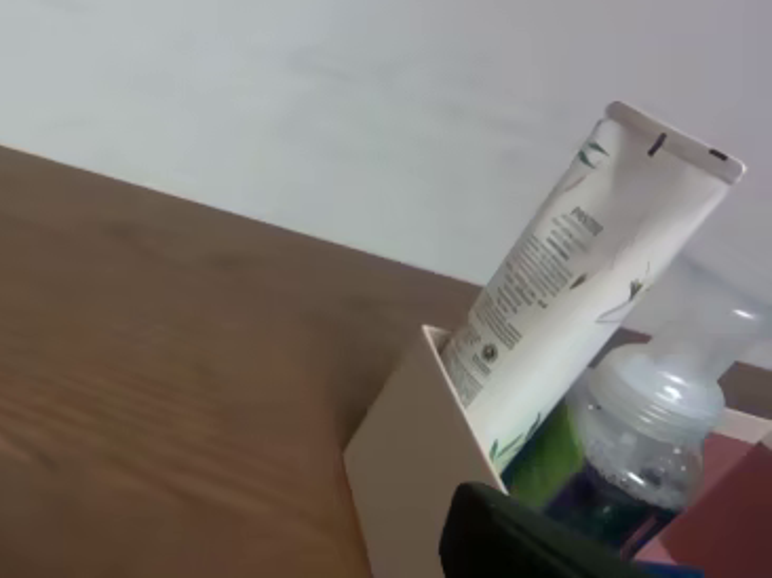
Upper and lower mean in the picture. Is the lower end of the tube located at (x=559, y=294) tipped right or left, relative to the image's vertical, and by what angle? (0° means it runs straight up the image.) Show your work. Ends: lower (x=455, y=444); upper (x=678, y=122)
Result: 35 degrees left
